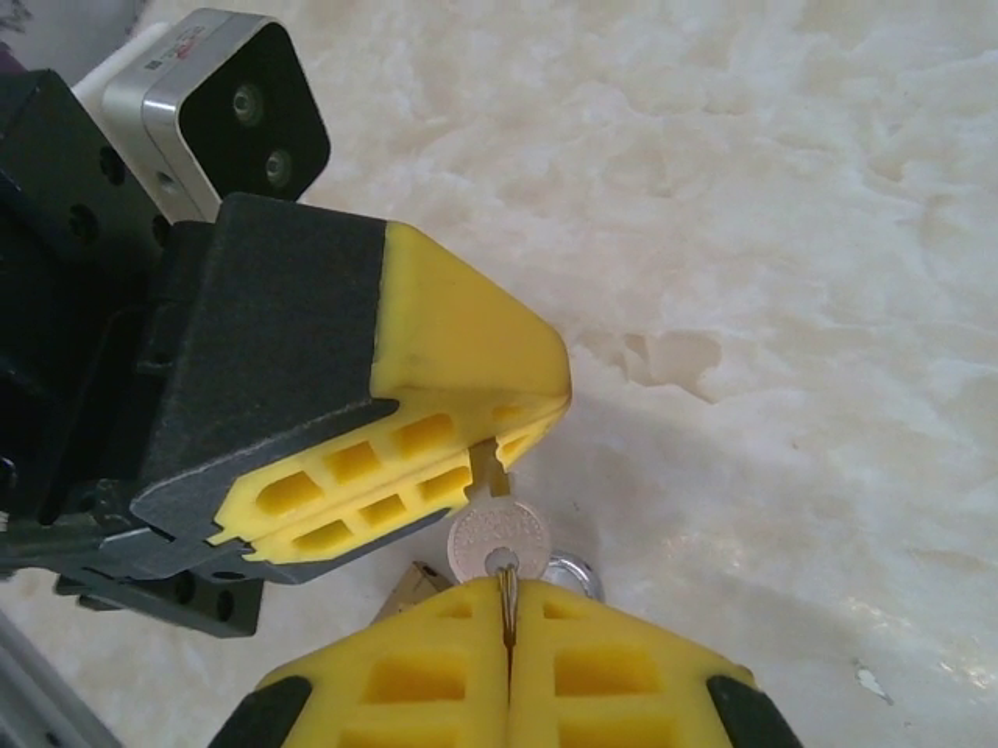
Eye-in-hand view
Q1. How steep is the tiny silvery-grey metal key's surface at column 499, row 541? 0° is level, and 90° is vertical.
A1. 20°

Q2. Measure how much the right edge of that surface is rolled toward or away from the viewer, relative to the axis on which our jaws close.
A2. 4° toward

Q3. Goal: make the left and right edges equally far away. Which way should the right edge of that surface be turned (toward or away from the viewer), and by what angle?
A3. turn it 4° away from the viewer

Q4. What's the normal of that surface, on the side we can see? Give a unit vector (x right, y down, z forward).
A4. [-0.07, -0.35, -0.94]

